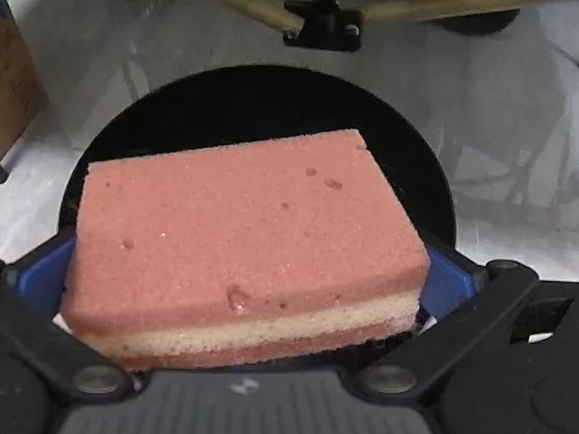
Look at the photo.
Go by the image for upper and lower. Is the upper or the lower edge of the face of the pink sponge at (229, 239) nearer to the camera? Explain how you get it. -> Normal (right, down, forward): [0.01, -0.73, -0.69]
Result: Lower.
